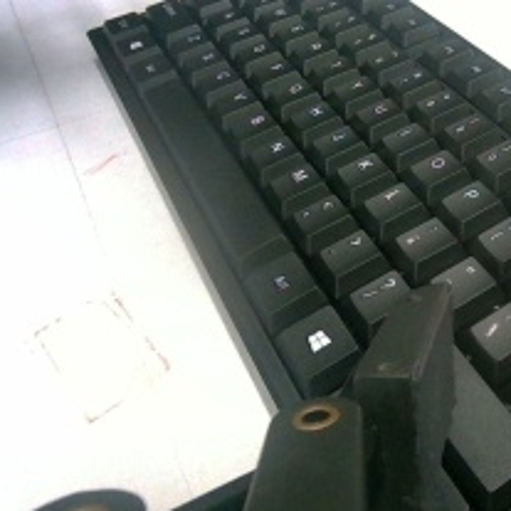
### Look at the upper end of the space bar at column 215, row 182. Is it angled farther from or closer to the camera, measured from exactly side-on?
farther

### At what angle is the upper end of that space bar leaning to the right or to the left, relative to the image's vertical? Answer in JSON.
{"direction": "left", "degrees": 31}

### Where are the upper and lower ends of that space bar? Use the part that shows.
column 157, row 86 and column 266, row 266

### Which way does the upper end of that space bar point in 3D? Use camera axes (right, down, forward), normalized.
(-0.31, -0.58, 0.75)

